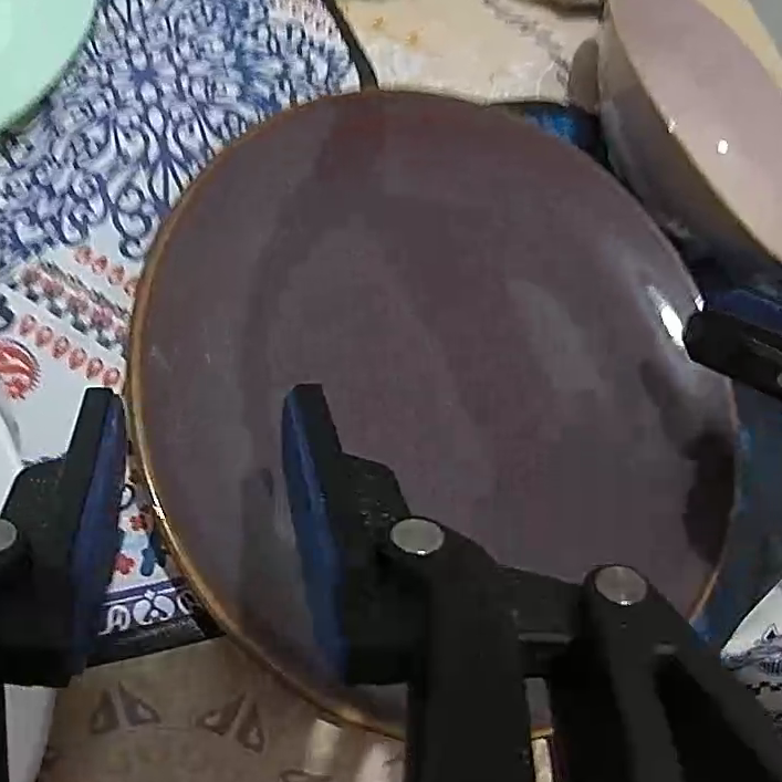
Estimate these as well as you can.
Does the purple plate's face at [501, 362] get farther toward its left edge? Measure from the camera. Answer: no
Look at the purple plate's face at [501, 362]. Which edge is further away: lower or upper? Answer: upper
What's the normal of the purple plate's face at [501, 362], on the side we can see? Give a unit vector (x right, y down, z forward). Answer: x=0.32, y=-0.32, z=-0.89
